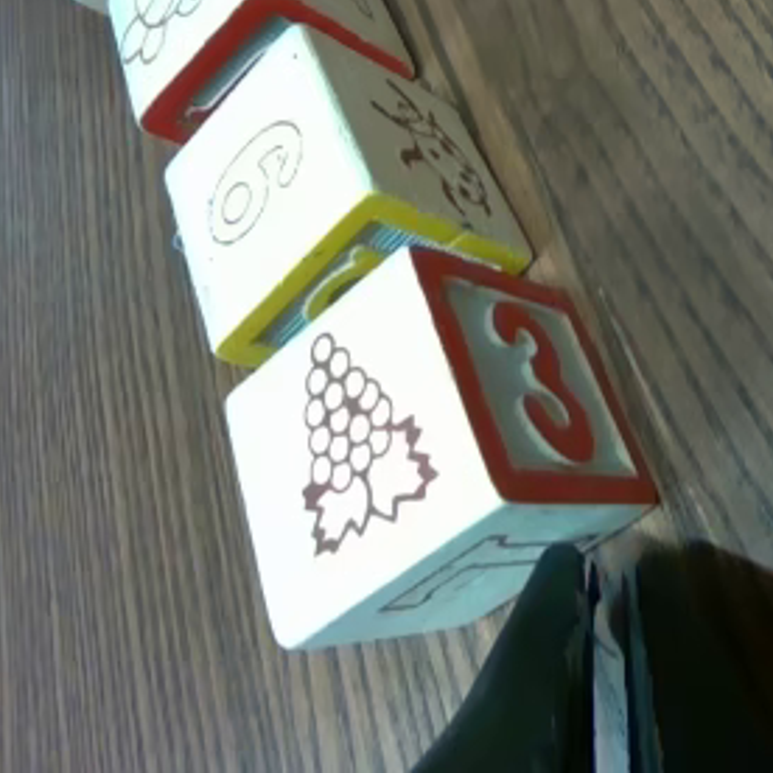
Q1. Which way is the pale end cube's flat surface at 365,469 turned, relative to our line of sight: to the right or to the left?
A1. To the left

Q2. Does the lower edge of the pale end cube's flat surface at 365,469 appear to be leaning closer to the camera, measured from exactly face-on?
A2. Yep

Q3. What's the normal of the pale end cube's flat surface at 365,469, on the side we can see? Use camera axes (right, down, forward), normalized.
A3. x=-0.70, y=-0.18, z=-0.69

